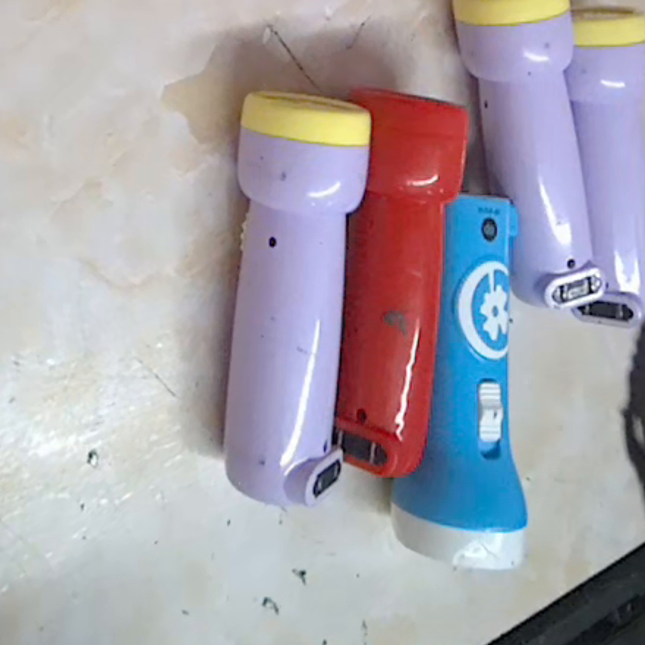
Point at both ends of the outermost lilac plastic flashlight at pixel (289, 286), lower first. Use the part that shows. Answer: (274, 505) and (303, 95)
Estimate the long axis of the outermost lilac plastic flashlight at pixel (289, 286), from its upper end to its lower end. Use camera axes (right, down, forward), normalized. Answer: [-0.10, 0.95, 0.30]
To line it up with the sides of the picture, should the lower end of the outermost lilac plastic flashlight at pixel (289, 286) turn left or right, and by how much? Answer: turn it right by 4°
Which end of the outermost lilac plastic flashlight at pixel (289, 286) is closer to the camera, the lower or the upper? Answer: the upper end
